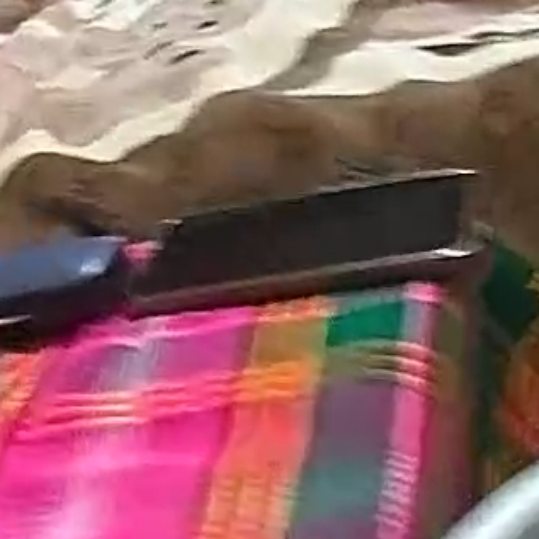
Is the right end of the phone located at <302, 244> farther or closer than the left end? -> closer
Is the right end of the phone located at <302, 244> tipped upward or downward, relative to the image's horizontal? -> upward
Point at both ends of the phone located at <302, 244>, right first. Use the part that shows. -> <479, 215> and <126, 277>
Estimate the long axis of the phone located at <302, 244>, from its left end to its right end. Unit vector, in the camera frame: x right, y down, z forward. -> (0.94, -0.16, -0.31)
